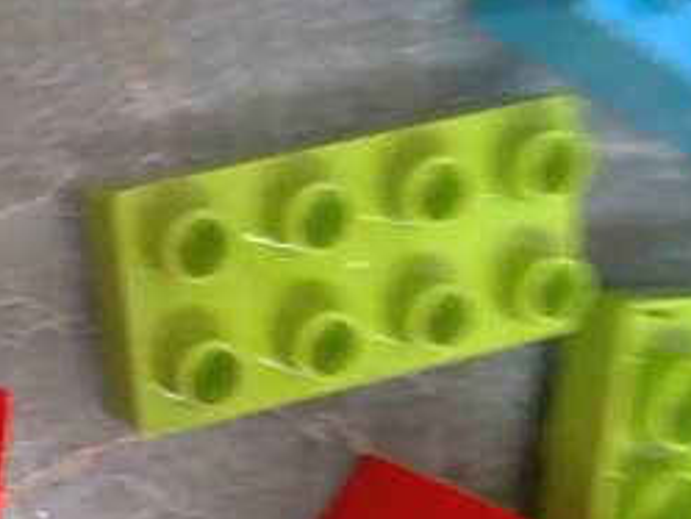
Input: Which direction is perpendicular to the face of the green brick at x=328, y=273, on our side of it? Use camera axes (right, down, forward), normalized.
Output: [0.58, 0.11, -0.81]
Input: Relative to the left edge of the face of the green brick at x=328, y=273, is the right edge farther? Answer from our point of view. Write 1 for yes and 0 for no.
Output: 1
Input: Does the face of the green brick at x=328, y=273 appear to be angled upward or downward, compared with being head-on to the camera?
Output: down
